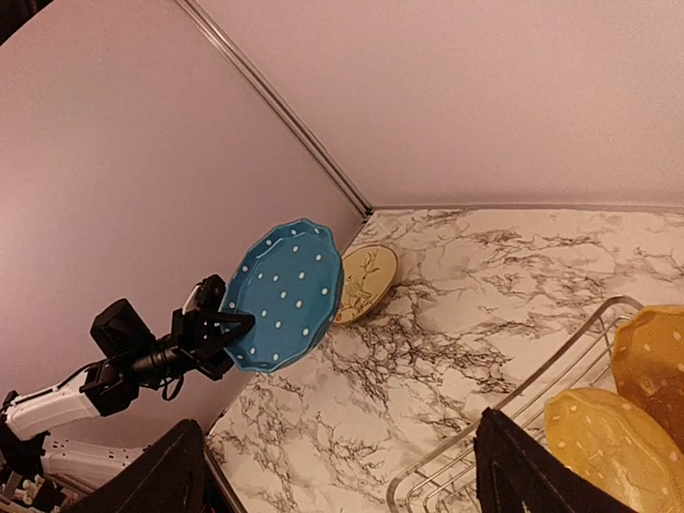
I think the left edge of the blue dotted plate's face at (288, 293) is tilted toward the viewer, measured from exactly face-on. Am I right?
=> no
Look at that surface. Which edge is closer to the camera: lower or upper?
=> the lower edge
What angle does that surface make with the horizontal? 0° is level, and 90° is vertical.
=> 18°
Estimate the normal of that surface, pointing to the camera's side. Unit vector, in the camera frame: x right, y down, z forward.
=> (-0.56, -0.43, -0.71)
